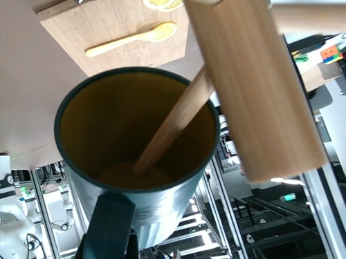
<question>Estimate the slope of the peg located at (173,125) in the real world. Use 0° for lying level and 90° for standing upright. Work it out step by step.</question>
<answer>Ends: upper (213,72); lower (136,174)
Axis, lower to upper (right, down, forward): x=0.41, y=-0.54, z=-0.73
Up: x=0.30, y=0.94, z=-0.14
Result: 16 deg</answer>
